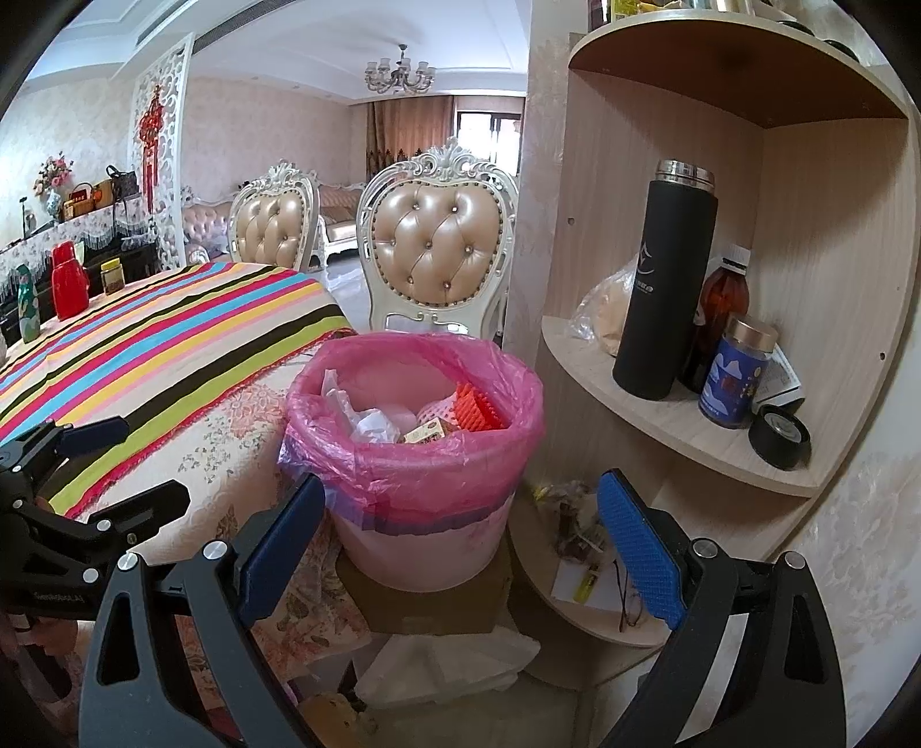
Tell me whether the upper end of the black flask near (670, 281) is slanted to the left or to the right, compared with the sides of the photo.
right
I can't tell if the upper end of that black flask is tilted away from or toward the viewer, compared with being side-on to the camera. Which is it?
toward
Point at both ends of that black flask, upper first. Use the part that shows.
(686, 162) and (639, 398)
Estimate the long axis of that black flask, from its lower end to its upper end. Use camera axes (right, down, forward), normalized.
[0.04, -0.88, -0.48]
